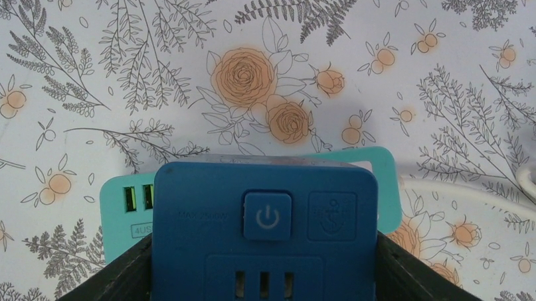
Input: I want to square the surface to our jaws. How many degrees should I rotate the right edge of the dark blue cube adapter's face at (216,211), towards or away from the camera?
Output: turn it towards the camera by 2 deg
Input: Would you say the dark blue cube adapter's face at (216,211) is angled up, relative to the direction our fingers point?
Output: yes
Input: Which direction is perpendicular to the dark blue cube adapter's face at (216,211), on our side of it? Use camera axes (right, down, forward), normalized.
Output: x=0.05, y=0.00, z=-1.00
